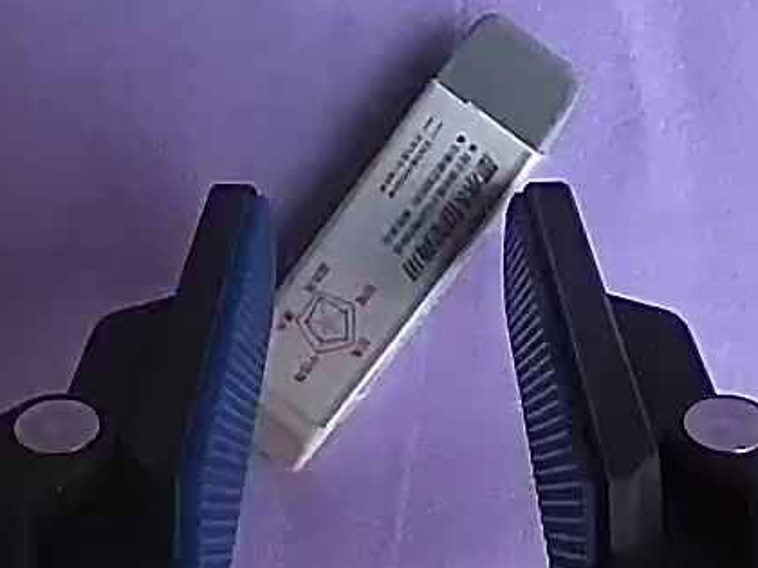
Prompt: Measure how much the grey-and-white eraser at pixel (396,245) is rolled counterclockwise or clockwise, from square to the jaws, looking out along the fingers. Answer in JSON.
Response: {"direction": "clockwise", "degrees": 34}

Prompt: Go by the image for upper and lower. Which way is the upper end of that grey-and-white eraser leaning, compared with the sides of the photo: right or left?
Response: Right.

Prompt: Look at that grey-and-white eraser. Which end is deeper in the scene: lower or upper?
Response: The lower end.

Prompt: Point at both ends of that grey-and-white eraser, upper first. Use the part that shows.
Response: (535,36) and (253,450)

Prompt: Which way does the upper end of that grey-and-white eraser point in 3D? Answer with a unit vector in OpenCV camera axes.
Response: x=0.54, y=-0.80, z=-0.26

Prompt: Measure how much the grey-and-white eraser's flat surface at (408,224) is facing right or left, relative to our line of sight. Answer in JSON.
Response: {"direction": "left", "degrees": 14}

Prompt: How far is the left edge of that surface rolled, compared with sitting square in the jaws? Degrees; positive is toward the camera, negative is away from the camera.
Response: -15

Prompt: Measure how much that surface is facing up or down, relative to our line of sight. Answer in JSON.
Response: {"direction": "down", "degrees": 5}

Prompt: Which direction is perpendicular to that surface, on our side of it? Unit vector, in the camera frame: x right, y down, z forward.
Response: x=-0.26, y=0.13, z=-0.96

